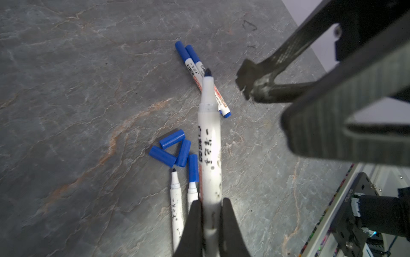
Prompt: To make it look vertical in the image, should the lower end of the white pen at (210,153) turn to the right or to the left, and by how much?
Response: turn it 2 degrees to the left

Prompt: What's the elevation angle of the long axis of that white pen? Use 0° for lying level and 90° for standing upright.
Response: 17 degrees

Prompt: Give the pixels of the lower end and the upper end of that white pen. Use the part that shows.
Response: (213,256) and (207,69)

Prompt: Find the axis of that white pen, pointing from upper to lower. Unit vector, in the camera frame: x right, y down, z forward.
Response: x=0.03, y=1.00, z=0.02

